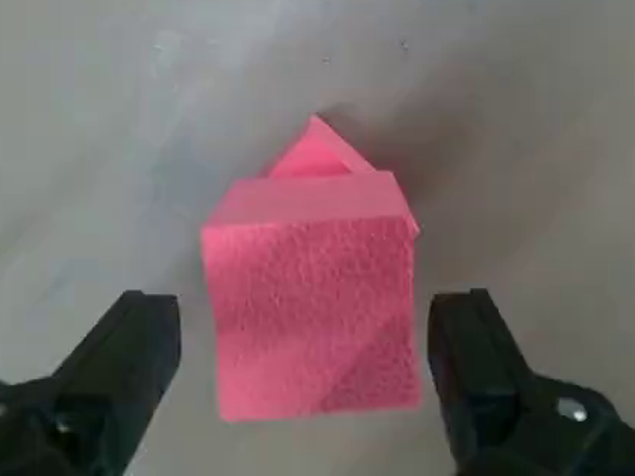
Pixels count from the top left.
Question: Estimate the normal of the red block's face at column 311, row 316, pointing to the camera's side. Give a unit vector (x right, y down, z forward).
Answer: x=-0.03, y=0.30, z=-0.95

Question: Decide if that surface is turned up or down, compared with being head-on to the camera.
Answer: down

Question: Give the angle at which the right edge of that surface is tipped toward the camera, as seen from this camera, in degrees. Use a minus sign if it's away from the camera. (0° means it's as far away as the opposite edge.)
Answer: 3

